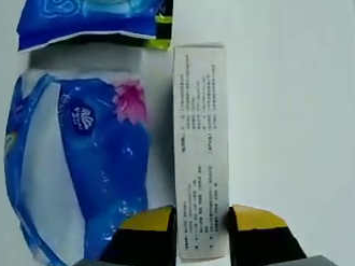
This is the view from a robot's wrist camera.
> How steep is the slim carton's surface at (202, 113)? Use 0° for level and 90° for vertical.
7°
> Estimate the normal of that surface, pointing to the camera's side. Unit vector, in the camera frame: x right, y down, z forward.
(-0.01, 0.03, -1.00)
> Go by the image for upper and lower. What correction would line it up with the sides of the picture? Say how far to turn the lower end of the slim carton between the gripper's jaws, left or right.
0°
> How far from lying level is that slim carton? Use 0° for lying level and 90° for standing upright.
3°
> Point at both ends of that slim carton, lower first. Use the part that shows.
(201, 262) and (201, 43)
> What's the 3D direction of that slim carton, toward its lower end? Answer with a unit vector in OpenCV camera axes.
(-0.01, 1.00, -0.04)
